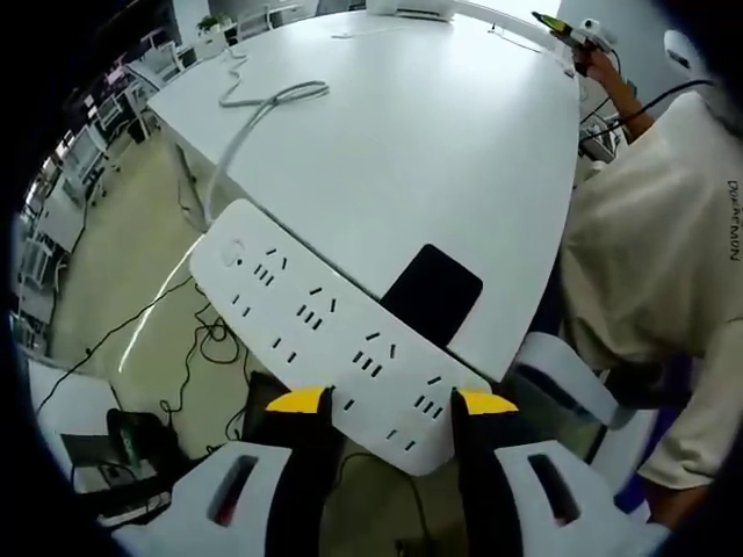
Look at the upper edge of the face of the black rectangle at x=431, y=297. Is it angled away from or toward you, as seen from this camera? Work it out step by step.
Normal (right, down, forward): (0.00, -0.33, -0.94)
Result: away from me
